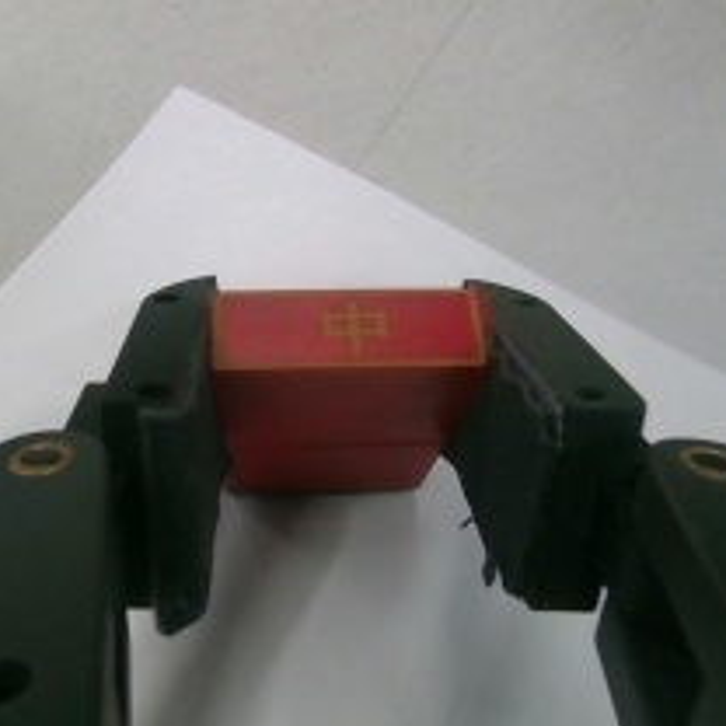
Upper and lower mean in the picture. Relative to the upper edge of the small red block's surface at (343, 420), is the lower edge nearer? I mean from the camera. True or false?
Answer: False
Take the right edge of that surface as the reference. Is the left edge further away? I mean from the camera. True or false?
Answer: False
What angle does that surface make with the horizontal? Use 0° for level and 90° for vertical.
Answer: 88 degrees
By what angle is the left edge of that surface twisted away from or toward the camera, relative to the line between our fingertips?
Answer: Toward the camera by 3 degrees
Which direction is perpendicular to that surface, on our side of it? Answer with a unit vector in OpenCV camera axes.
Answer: x=0.10, y=0.87, z=-0.48
